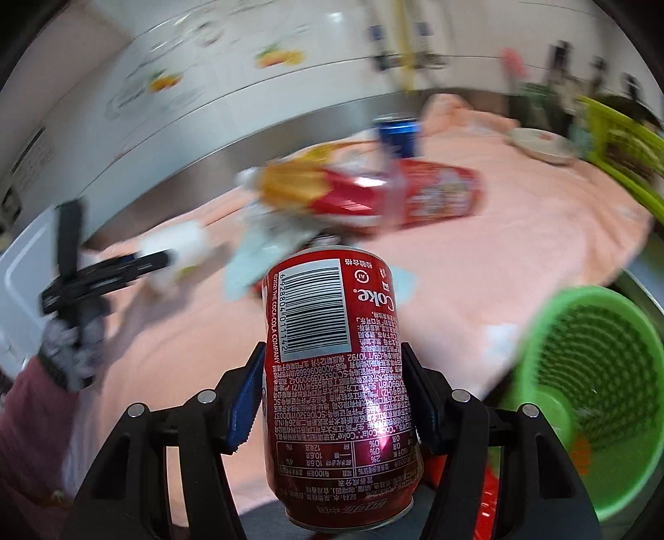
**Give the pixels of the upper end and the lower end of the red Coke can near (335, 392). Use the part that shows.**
(319, 249) and (352, 531)

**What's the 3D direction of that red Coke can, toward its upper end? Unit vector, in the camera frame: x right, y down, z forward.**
[-0.11, -0.86, 0.50]

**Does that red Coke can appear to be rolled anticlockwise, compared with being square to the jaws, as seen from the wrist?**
Yes

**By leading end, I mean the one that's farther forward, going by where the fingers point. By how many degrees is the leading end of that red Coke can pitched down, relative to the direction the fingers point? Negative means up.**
-48

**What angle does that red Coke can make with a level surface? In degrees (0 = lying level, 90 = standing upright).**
17 degrees

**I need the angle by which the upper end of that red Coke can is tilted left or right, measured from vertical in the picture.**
7 degrees left

